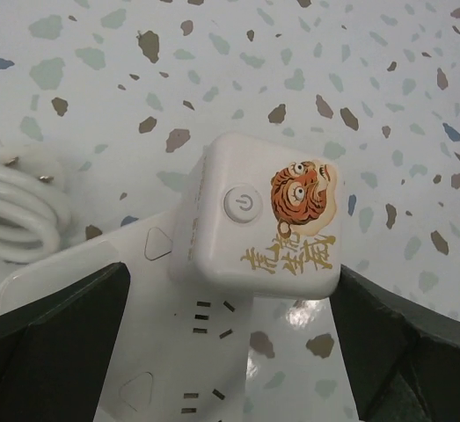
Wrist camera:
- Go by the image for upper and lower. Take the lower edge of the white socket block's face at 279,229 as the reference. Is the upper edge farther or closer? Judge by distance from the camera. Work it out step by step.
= Normal (right, down, forward): x=0.27, y=-0.25, z=-0.93
Result: Farther.
